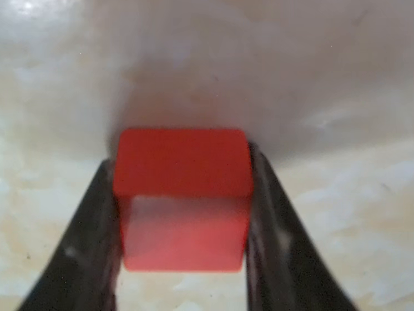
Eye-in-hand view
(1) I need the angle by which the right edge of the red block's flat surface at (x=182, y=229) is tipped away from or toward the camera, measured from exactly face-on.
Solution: 0°
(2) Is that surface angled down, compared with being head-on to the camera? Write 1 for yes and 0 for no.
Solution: 1
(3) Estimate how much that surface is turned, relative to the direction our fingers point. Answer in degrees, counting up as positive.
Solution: 0
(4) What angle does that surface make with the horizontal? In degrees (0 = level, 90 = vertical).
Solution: 3°
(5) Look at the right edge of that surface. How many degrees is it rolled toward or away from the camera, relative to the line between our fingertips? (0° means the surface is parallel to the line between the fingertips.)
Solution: 0°
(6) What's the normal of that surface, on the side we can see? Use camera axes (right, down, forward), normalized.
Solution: x=0.04, y=0.79, z=-0.62
